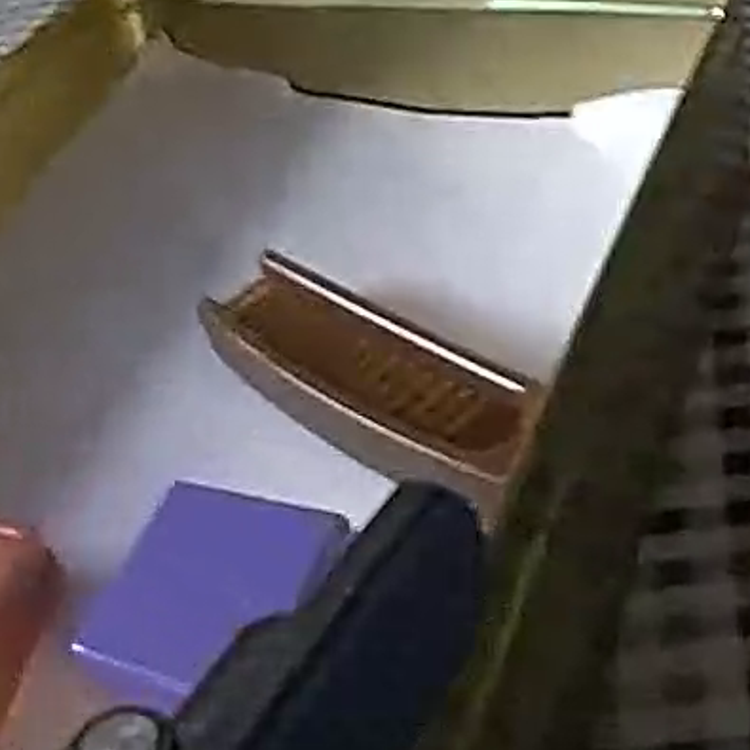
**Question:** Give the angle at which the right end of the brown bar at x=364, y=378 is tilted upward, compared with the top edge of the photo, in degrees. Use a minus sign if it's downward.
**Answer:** -29

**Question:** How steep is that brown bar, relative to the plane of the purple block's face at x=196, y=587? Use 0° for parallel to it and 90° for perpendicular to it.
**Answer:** 0°

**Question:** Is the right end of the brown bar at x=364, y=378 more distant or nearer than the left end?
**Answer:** nearer

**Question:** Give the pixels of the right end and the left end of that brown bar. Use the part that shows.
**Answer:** x=521, y=461 and x=211, y=288

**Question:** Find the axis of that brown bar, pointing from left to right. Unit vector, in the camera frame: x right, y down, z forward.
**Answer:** (0.65, 0.33, -0.68)

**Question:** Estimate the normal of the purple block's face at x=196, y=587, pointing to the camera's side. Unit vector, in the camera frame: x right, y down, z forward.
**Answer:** (-0.26, -0.74, -0.62)

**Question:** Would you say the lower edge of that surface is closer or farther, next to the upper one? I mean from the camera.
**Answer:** closer

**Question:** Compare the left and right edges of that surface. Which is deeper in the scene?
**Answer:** the left edge

